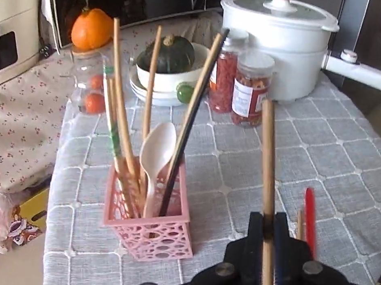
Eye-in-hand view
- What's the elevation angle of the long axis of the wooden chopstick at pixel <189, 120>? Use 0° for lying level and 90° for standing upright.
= 55°
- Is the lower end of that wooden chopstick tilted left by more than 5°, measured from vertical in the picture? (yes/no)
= yes
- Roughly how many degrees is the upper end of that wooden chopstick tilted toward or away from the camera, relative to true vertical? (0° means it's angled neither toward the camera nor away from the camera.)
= away by 28°
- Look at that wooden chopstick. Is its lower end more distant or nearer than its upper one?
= more distant
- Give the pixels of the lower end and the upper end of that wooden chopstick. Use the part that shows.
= <162, 216> and <224, 27>
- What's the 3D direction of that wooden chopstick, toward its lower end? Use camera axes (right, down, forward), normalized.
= x=-0.30, y=0.93, z=0.24
